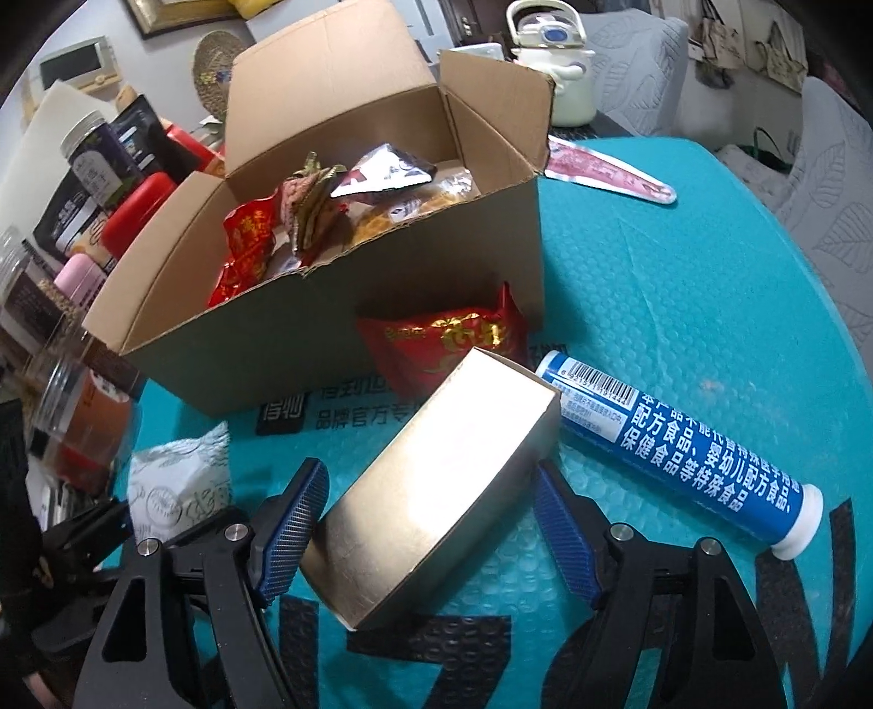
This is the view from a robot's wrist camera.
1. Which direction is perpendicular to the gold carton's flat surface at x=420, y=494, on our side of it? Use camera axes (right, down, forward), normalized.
x=-0.27, y=-0.54, z=-0.80
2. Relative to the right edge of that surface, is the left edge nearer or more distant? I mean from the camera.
More distant
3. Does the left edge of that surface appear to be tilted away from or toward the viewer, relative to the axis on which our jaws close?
Away from the viewer
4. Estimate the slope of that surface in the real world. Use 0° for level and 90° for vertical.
1°
